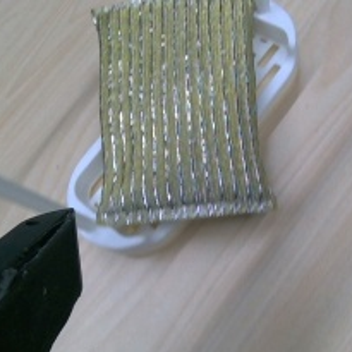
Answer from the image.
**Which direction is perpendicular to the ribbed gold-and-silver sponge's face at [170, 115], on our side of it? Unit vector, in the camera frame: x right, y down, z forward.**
[-0.17, -0.30, -0.94]

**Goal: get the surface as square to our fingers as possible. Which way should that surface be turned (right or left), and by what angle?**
turn it right by 5 deg

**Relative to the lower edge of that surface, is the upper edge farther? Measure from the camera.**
yep

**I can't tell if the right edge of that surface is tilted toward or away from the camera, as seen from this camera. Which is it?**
toward

